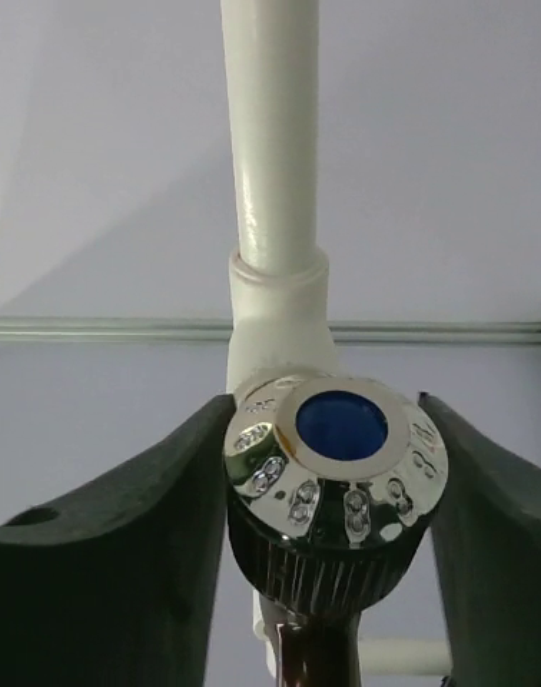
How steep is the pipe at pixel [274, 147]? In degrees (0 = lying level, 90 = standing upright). 1°
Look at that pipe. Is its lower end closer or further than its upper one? Further
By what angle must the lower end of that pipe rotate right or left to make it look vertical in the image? Turn it 3° left
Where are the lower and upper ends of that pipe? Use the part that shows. [282, 275] and [266, 0]
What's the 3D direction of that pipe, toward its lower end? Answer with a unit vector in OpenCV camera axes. (0.06, 0.77, 0.63)
